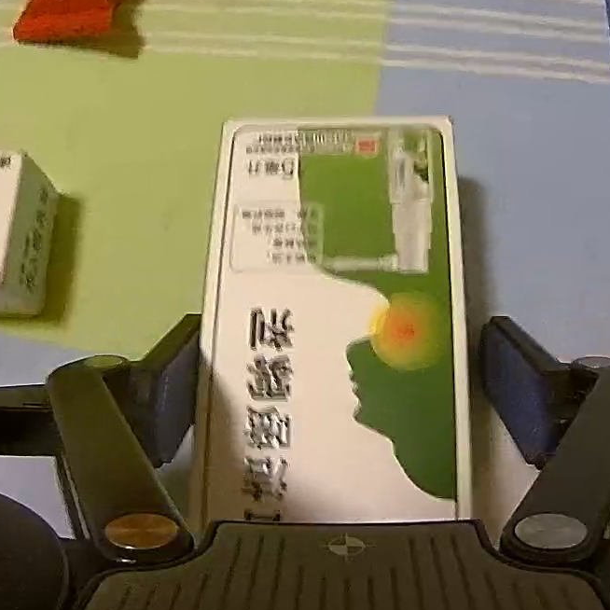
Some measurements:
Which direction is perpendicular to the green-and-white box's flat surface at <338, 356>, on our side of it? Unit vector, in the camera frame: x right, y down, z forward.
x=-0.09, y=-0.32, z=-0.94
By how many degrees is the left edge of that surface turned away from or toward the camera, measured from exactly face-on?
3 deg away
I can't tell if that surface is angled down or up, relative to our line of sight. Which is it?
Up
